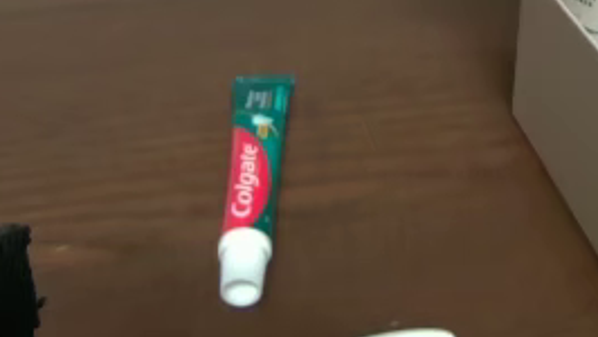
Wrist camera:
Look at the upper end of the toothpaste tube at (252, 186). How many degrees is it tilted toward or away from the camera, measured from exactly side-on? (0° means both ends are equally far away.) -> 49° away from the camera
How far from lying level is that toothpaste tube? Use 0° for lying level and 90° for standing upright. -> 3°
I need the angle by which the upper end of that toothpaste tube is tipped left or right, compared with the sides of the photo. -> 6° right
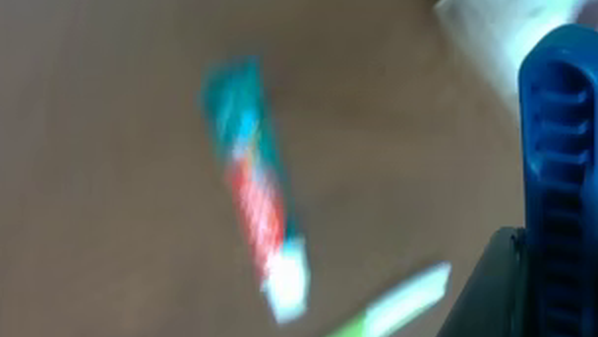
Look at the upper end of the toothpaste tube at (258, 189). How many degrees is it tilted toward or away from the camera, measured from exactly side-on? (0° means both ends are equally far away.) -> 20° away from the camera
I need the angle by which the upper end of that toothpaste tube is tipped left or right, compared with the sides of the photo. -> 16° left
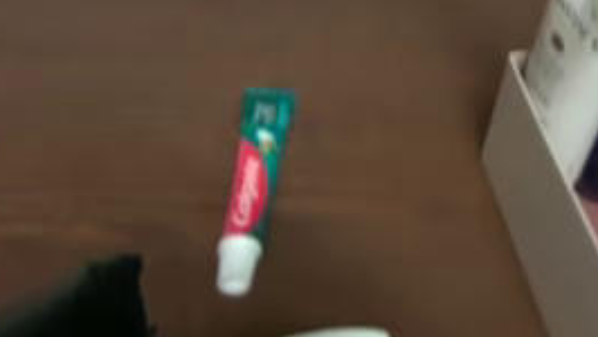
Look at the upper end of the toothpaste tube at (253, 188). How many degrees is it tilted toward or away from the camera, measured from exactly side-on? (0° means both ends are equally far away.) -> 42° away from the camera
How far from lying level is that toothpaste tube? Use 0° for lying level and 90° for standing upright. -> 4°
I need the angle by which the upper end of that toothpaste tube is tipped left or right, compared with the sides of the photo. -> 11° right
